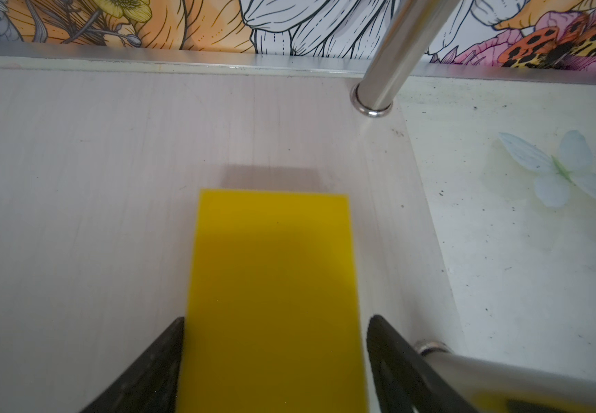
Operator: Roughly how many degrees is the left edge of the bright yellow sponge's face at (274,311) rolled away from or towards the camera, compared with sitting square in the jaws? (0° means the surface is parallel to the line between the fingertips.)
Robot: 4° towards the camera
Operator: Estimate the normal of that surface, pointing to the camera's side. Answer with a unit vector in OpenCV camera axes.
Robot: (0.15, -0.33, -0.93)
